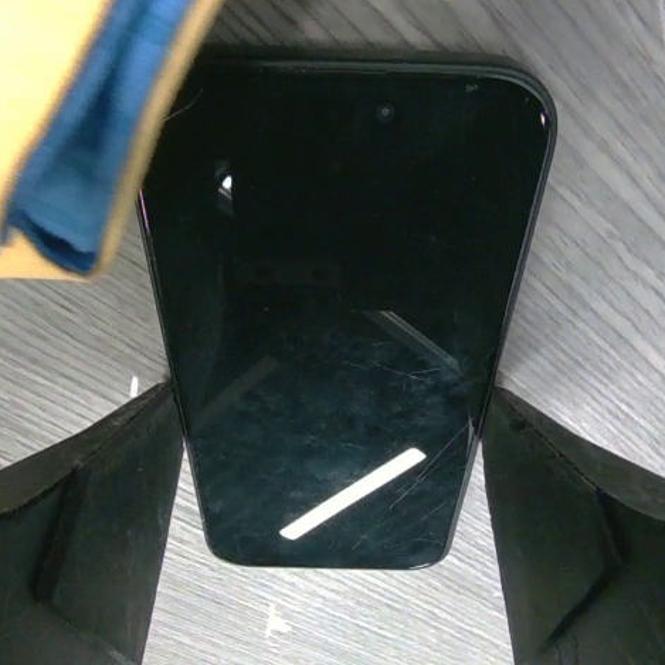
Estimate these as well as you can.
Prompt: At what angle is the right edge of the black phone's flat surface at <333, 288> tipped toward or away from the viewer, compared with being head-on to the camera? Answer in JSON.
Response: {"direction": "none", "degrees": 0}

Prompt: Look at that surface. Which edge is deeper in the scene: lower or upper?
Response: Lower.

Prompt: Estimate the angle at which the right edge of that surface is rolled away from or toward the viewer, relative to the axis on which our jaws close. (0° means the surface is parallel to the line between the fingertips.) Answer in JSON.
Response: {"direction": "none", "degrees": 0}

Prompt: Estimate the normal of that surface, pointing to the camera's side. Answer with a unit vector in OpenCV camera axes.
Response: x=-0.01, y=0.60, z=-0.80

